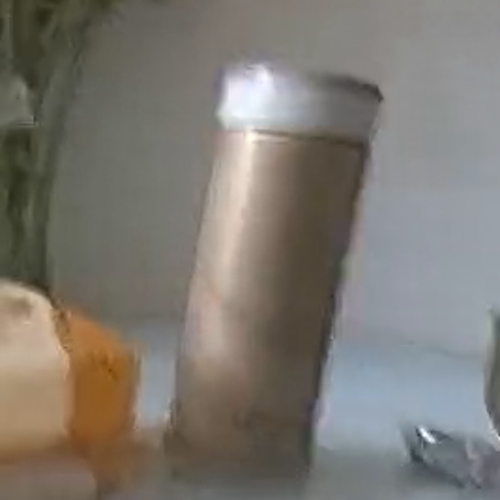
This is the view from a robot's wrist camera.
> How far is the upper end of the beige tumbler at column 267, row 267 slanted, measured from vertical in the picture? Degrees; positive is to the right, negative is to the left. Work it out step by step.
Ends: upper column 300, row 68; lower column 240, row 472
Result: 8
